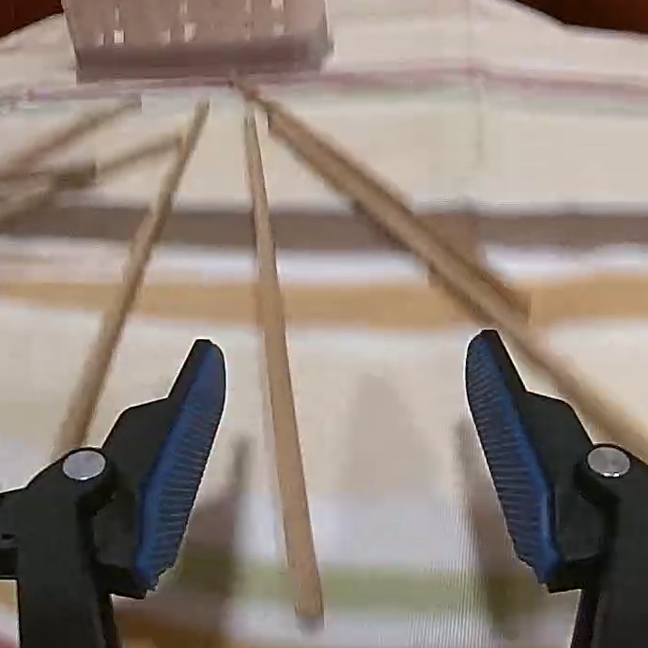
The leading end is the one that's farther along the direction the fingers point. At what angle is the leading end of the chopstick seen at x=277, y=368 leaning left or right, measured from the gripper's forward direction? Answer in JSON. {"direction": "left", "degrees": 10}
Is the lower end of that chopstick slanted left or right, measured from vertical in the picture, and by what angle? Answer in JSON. {"direction": "right", "degrees": 7}
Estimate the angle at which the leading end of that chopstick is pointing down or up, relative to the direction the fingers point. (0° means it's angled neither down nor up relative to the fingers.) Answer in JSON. {"direction": "up", "degrees": 21}
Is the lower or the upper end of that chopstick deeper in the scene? upper
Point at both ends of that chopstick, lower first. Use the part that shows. x=312, y=621 and x=252, y=110
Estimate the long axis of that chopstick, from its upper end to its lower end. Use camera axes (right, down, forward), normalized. [0.14, 0.72, -0.68]
